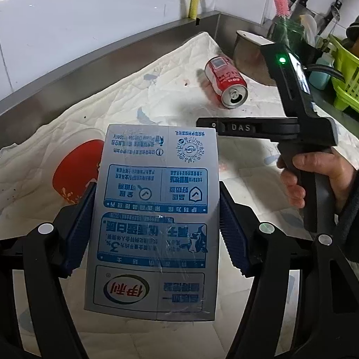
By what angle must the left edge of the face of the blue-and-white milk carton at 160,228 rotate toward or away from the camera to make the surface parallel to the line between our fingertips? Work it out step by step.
Normal (right, down, forward): x=0.10, y=-0.30, z=-0.95
Line between the fingertips: x=0.99, y=-0.01, z=0.12
Result: turn it 1 degree toward the camera
